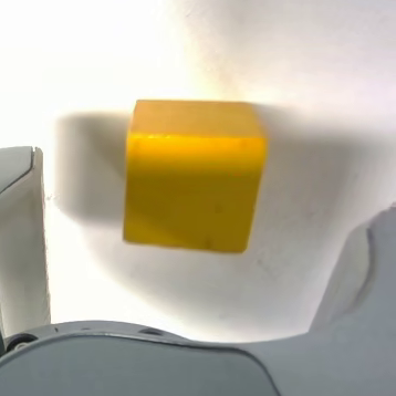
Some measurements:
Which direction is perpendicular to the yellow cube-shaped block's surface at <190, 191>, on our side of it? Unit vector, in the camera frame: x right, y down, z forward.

(0.04, 0.44, -0.90)

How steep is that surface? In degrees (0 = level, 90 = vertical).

1 degree

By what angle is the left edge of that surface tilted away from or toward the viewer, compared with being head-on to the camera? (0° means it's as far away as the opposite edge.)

toward the viewer by 2 degrees

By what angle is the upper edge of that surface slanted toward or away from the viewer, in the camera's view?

toward the viewer by 25 degrees

